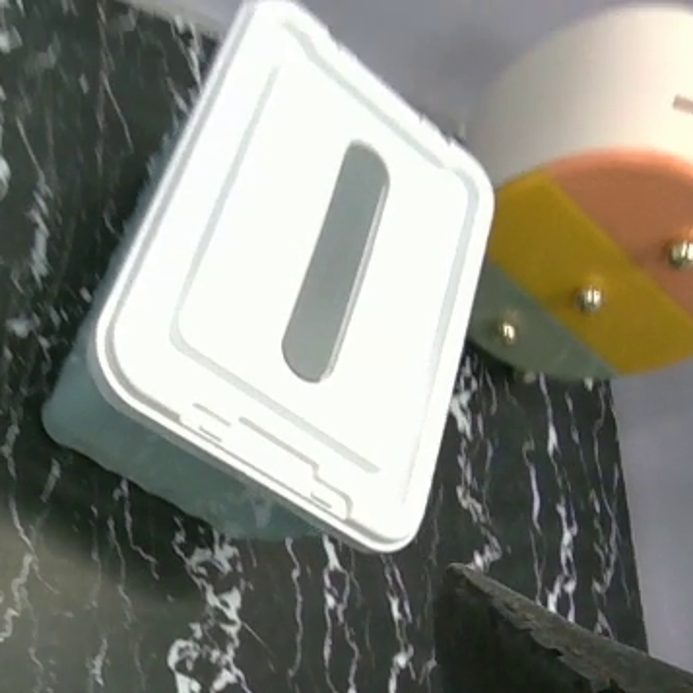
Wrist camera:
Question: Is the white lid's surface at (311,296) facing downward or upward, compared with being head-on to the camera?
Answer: Upward.

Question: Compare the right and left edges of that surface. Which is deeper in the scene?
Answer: The right edge.

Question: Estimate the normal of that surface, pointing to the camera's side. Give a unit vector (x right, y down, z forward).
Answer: (0.65, -0.31, -0.70)

